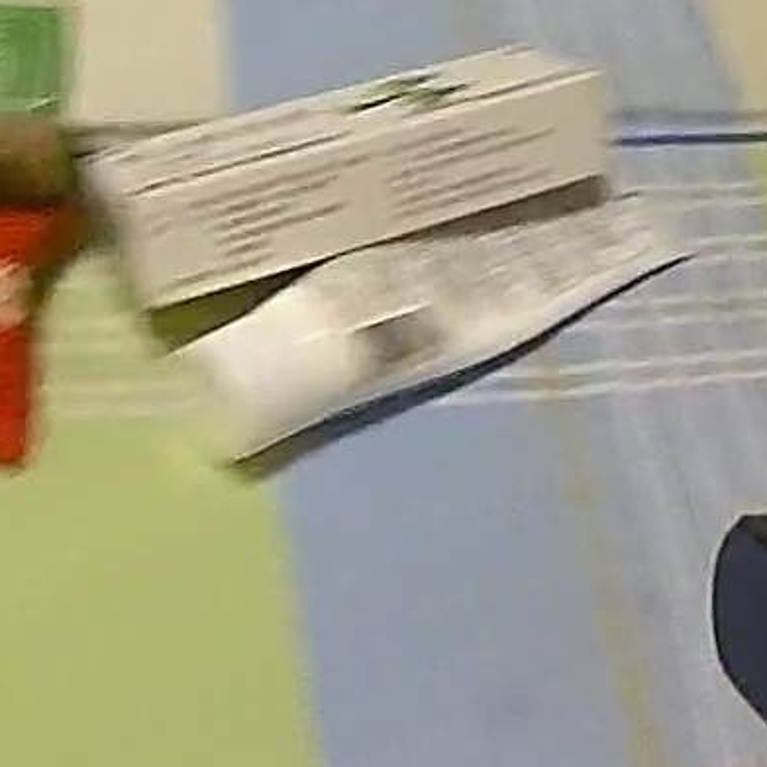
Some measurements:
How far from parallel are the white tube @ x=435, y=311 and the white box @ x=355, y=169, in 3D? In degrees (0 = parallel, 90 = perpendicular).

12 deg

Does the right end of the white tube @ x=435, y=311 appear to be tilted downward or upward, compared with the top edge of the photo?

up

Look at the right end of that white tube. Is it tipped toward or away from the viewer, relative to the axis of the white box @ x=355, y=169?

away

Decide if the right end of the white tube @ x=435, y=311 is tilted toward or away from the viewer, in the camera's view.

away

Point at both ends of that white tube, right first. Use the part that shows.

x=675, y=223 and x=193, y=395

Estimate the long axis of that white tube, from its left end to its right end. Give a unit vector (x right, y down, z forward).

(0.78, -0.29, 0.55)

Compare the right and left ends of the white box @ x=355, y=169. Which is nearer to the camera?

left

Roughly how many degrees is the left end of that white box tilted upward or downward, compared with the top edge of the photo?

16 deg down

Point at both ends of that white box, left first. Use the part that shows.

x=105, y=242 and x=605, y=95

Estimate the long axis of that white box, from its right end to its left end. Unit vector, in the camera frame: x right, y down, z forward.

(-0.88, 0.31, -0.37)

